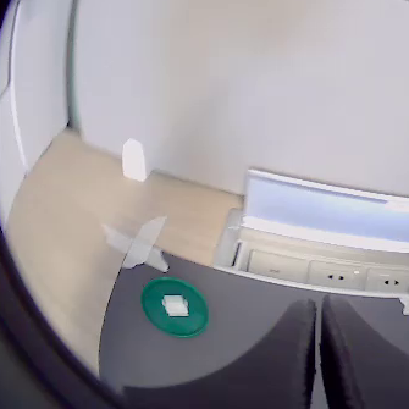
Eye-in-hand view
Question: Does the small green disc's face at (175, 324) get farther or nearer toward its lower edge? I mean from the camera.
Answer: Nearer

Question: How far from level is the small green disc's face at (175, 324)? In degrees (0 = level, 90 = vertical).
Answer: 1 degree

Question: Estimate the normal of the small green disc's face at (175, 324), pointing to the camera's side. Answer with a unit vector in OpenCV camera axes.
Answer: [-0.04, -0.69, -0.72]

